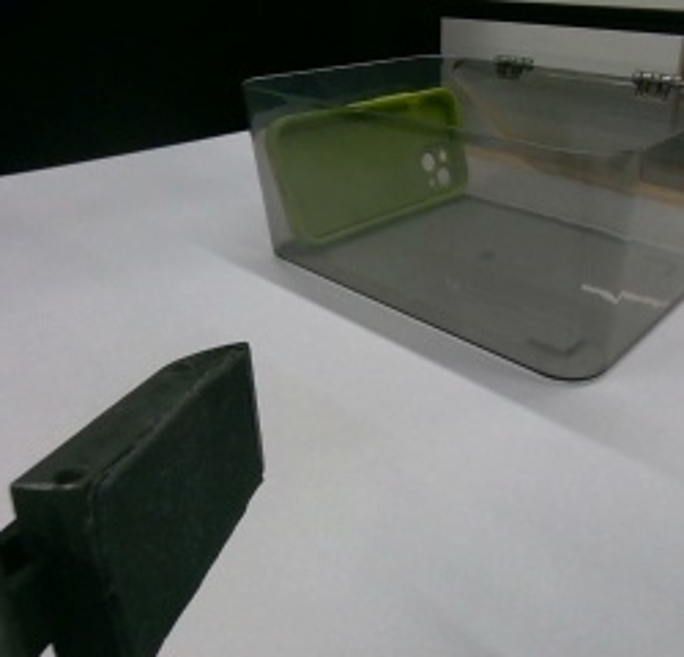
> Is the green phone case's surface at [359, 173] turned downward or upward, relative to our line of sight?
Down
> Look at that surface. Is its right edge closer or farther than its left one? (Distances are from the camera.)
Closer
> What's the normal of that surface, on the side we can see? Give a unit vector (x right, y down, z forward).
x=-0.76, y=0.41, z=-0.51
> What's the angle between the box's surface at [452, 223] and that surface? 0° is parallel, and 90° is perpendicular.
1 degree
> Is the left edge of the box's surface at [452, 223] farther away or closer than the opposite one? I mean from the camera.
Farther away
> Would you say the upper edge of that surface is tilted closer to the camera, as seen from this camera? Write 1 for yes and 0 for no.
1
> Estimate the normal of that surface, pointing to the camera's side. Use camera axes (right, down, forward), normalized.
x=-0.75, y=0.42, z=-0.51
